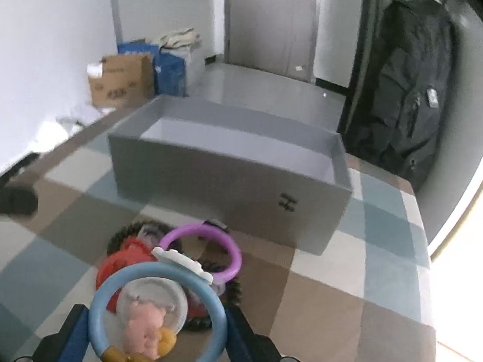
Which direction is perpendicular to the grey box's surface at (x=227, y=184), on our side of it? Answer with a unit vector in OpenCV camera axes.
x=-0.21, y=0.53, z=-0.82
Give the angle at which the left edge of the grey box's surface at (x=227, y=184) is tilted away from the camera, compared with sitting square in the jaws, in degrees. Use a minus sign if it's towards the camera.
26
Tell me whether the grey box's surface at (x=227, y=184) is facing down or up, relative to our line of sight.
Down
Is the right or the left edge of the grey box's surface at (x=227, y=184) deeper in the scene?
The left edge
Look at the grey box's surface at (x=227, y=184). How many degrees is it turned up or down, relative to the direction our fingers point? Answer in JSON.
{"direction": "down", "degrees": 35}
